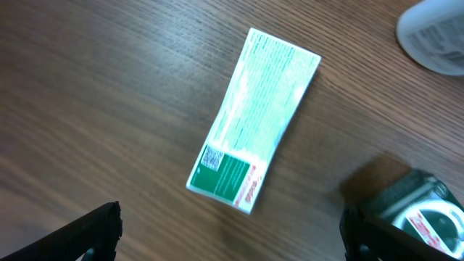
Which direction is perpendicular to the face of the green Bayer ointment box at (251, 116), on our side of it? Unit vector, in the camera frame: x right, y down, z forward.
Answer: [-0.07, 0.06, -1.00]
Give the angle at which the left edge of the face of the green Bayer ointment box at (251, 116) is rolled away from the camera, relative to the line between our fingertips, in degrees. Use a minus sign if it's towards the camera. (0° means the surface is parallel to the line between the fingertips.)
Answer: 4
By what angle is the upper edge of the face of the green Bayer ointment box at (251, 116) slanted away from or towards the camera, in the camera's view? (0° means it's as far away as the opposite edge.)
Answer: 0 degrees
